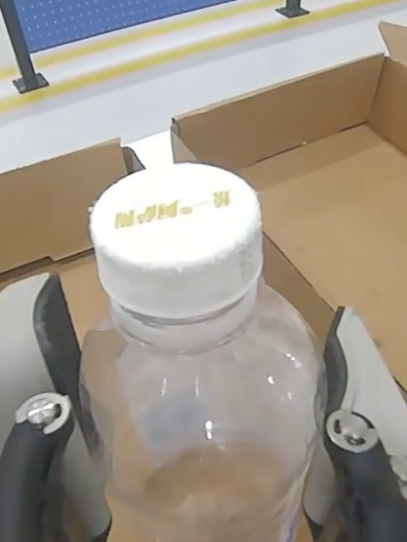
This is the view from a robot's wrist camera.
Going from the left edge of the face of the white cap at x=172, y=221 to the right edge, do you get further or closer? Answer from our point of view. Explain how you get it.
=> Normal (right, down, forward): (-0.08, -0.68, -0.73)
Result: Closer.
